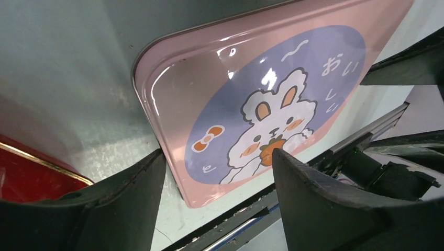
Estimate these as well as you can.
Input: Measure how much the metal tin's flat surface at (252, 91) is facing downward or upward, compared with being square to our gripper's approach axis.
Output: 2 deg downward.
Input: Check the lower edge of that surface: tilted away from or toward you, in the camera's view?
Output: Away from me.
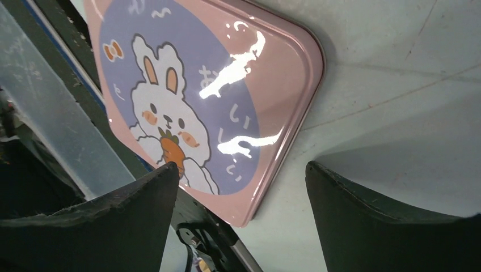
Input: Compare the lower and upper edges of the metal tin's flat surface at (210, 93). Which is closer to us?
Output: The upper edge.
